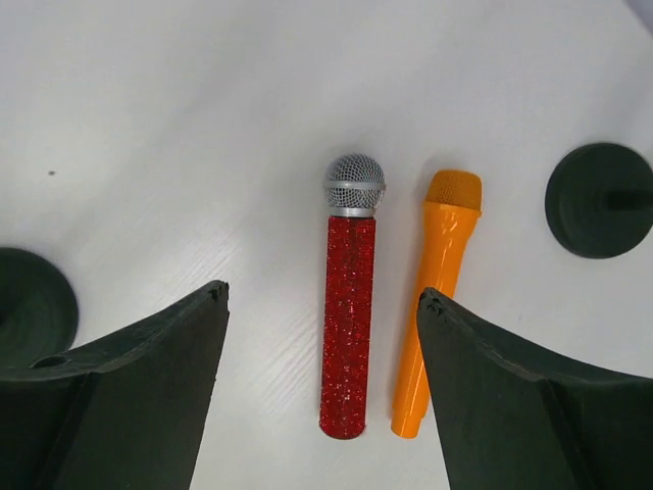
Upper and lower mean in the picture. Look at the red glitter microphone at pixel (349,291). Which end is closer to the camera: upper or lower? The upper end.
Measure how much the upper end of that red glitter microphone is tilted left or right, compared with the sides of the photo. Right by 2 degrees.
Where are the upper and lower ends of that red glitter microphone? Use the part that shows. (354,154) and (342,438)
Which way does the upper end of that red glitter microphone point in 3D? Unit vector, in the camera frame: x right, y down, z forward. [0.03, -0.99, -0.14]
